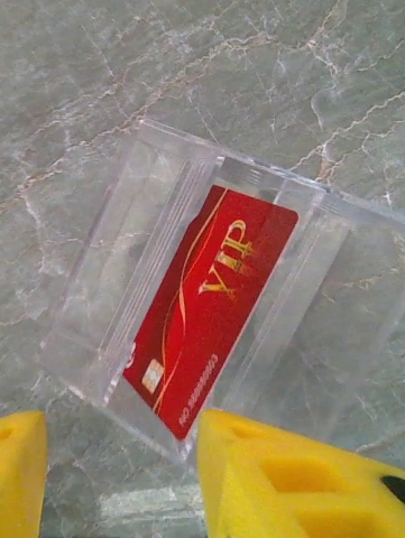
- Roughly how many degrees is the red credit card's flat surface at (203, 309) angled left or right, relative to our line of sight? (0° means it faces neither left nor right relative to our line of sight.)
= left by 41°
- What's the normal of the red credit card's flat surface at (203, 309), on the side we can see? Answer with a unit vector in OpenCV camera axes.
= (-0.65, -0.24, -0.72)
